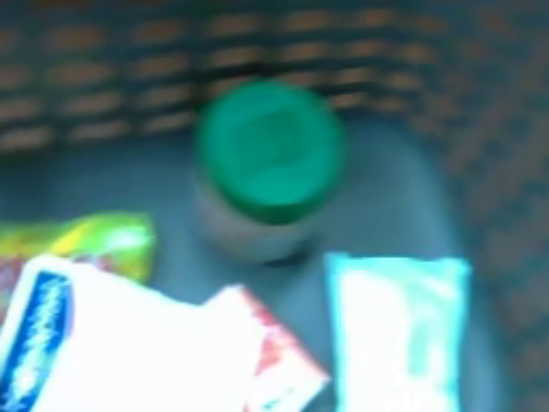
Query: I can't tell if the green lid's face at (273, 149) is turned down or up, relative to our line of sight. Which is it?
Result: Up
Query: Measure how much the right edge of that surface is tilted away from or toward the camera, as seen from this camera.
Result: Away from the camera by 5°
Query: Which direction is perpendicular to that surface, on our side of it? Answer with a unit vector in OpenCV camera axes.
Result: [0.07, -0.39, -0.92]
